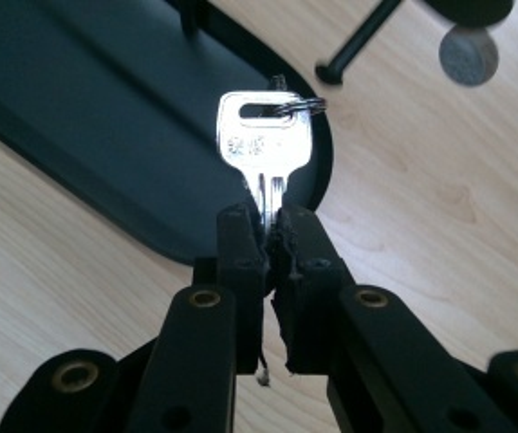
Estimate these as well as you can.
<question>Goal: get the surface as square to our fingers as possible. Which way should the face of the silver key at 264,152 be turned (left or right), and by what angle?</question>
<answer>turn it left by 5°</answer>
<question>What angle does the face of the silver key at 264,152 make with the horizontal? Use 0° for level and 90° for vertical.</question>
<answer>8°</answer>
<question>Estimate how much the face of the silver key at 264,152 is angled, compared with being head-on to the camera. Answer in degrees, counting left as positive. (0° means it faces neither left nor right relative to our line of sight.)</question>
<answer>-9</answer>
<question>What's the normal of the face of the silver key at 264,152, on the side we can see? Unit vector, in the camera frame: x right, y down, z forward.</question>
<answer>(0.15, 0.10, -0.98)</answer>
